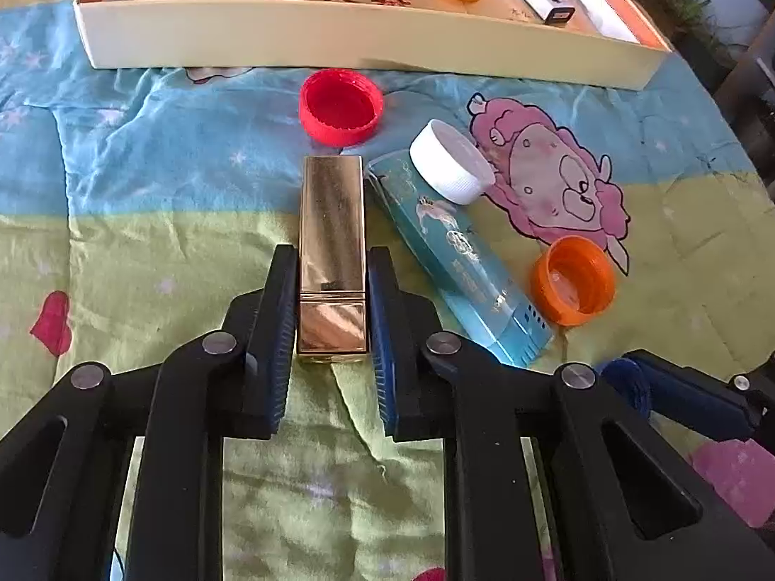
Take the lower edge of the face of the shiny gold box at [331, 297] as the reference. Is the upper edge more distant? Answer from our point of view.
Yes.
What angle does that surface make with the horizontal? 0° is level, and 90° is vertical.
11°.
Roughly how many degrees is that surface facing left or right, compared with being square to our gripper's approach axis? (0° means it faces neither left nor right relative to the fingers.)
Right by 2°.
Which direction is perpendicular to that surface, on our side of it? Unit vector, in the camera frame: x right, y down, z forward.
(0.16, -0.17, -0.97)
